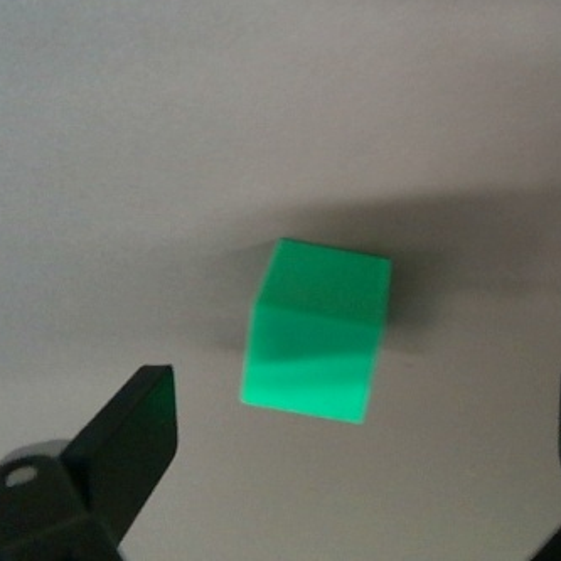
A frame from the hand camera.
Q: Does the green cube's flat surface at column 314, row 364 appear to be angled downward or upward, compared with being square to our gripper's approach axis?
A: Downward
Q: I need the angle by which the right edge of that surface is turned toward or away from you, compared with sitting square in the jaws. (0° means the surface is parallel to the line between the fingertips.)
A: Toward me by 1°
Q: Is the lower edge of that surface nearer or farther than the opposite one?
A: Farther
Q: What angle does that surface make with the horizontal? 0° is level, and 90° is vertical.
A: 6°
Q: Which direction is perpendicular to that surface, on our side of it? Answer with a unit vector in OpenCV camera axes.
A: x=-0.20, y=0.45, z=-0.87
